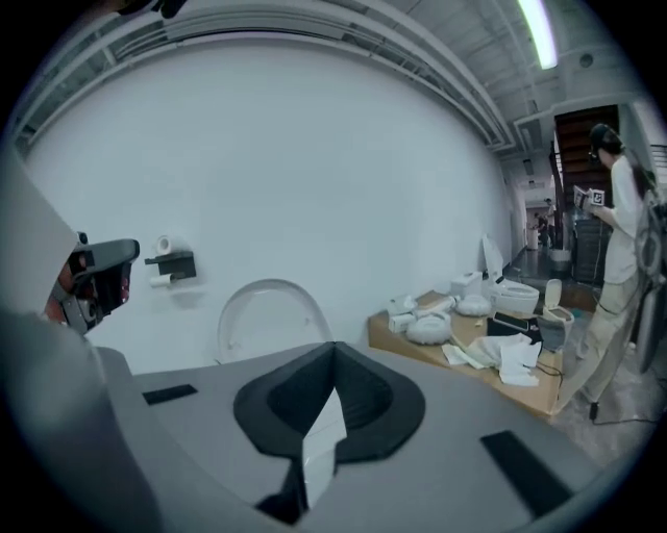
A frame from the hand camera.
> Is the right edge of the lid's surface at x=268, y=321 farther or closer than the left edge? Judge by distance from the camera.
farther
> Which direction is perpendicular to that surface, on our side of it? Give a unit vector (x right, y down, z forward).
x=0.51, y=-0.15, z=-0.84
